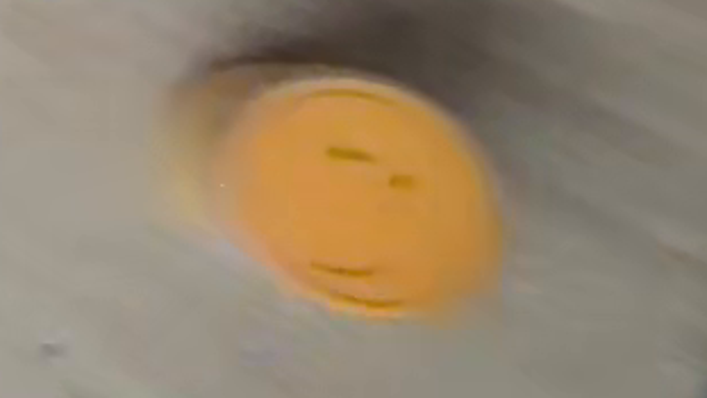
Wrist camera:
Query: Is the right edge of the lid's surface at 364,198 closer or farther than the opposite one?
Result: Farther
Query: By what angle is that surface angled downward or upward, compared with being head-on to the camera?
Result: 4° down
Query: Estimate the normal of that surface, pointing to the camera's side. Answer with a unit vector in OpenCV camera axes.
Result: x=0.21, y=0.07, z=-0.98
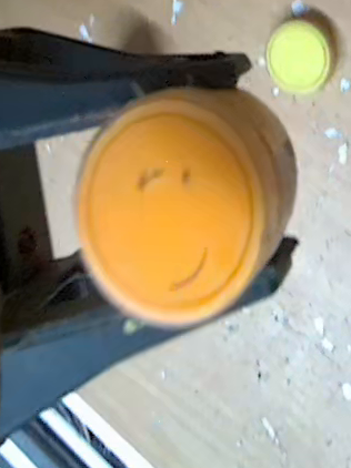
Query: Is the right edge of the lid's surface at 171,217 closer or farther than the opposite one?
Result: Closer
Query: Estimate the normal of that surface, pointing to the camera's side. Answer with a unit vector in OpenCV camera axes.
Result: x=-0.22, y=0.26, z=-0.94
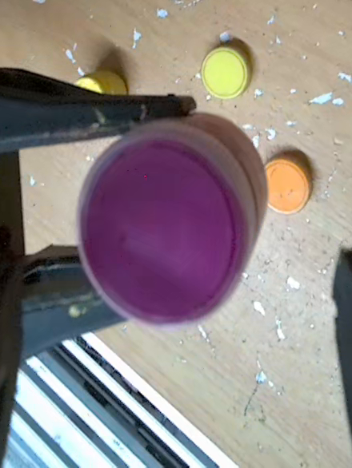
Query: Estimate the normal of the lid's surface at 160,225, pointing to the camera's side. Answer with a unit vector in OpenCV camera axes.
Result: x=-0.15, y=0.37, z=-0.92
